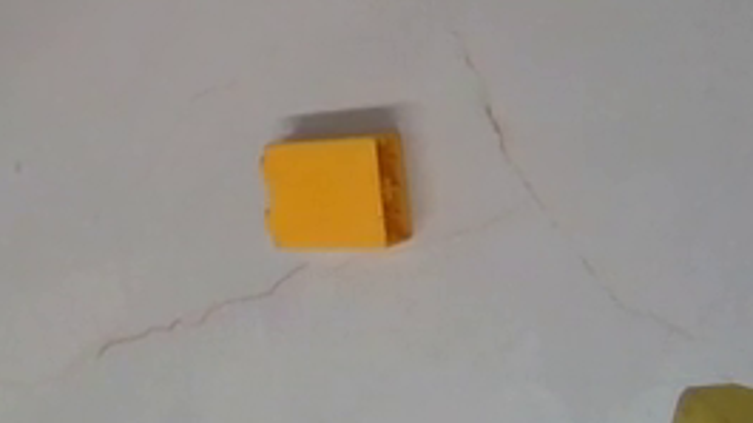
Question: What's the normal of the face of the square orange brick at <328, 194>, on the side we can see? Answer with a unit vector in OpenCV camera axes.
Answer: [-0.48, 0.16, -0.86]

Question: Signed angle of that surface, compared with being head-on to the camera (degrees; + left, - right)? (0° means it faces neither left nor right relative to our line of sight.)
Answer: 32

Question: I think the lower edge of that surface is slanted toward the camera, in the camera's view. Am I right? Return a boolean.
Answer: False

